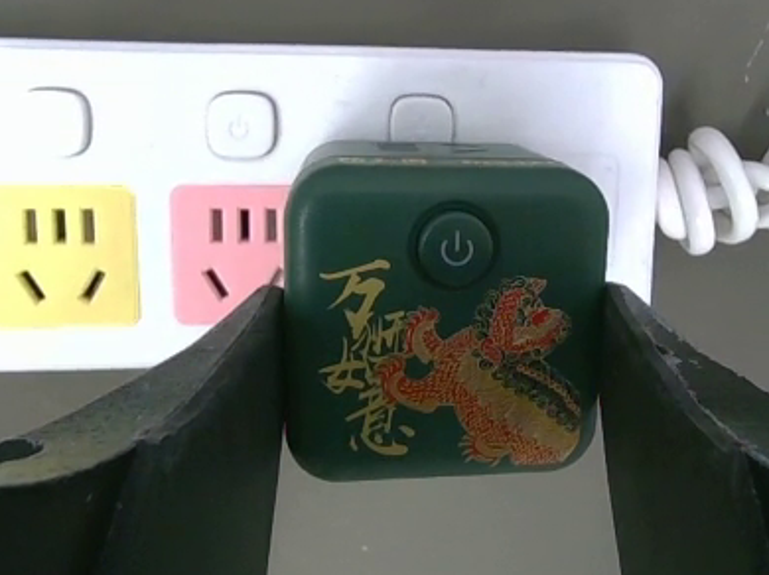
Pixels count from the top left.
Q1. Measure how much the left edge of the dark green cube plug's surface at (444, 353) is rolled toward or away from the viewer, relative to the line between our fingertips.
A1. 7° toward the viewer

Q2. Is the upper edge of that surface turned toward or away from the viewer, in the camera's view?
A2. toward the viewer

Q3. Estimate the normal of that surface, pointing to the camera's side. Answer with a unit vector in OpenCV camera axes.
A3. [0.03, 0.19, -0.98]

